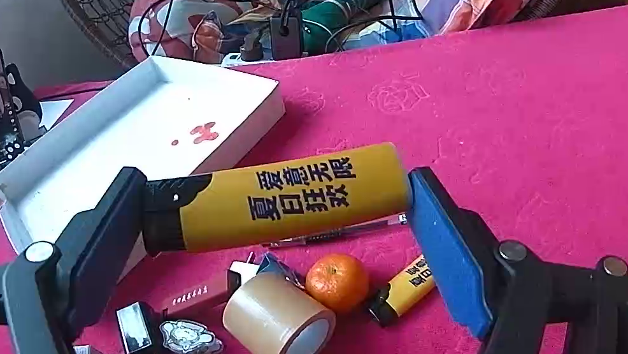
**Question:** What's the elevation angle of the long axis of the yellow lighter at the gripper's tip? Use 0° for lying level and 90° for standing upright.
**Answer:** 16°

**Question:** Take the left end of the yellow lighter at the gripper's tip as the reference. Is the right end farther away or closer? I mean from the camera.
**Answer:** Farther away

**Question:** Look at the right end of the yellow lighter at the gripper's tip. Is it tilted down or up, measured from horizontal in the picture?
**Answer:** Up

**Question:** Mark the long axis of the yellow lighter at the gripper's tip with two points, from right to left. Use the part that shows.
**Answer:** (407, 175) and (142, 222)

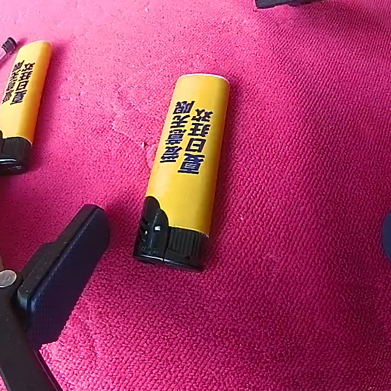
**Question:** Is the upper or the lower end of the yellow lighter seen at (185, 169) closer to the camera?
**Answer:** Lower

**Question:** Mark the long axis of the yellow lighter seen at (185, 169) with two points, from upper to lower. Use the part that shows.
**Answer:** (204, 72) and (169, 265)

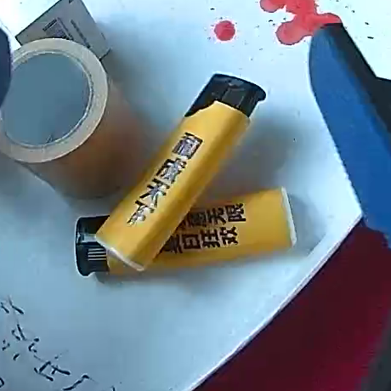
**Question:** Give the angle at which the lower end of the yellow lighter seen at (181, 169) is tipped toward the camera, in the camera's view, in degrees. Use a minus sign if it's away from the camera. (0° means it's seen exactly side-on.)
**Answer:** 7

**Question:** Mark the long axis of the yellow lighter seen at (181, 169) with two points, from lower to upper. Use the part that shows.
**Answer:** (116, 259) and (242, 76)

